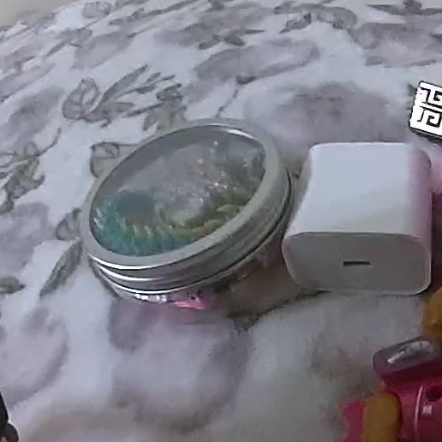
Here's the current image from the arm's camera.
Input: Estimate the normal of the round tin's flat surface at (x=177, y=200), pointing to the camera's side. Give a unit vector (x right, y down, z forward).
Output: (-0.29, -0.67, -0.69)
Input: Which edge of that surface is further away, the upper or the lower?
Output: Upper
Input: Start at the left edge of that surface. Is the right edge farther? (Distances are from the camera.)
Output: No
